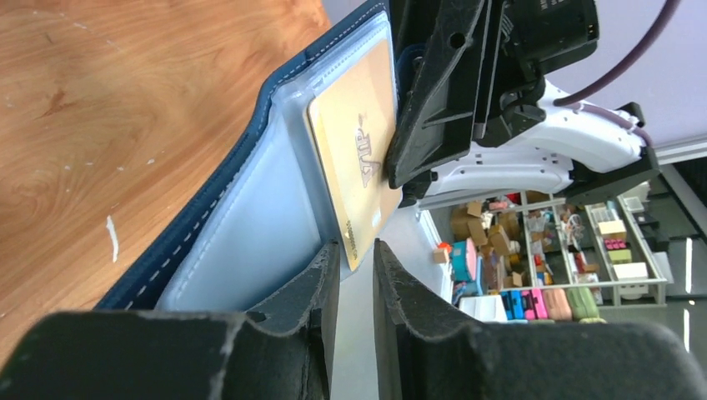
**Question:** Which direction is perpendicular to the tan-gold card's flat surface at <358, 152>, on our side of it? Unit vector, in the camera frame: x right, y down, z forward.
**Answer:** [0.87, 0.21, -0.44]

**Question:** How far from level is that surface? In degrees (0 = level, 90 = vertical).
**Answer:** 23°

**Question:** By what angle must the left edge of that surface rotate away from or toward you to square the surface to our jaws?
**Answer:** turn it 61° away from me

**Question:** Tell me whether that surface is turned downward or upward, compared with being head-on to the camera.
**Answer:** downward

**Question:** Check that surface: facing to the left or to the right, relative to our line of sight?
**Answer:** to the right

